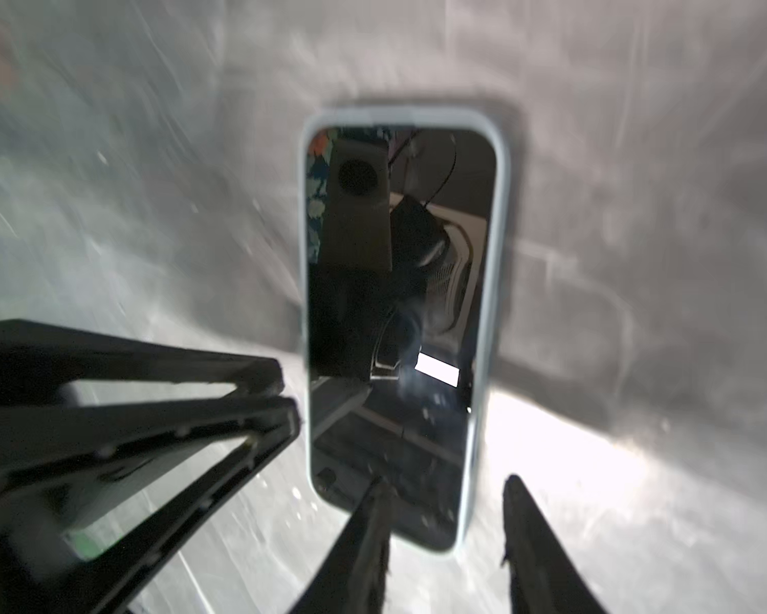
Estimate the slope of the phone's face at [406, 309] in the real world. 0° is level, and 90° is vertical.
0°

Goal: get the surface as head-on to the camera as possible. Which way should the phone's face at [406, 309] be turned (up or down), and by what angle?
turn it up by 14°

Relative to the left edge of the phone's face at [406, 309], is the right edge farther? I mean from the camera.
no

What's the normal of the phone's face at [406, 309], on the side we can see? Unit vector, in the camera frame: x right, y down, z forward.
(-0.50, 0.21, -0.84)

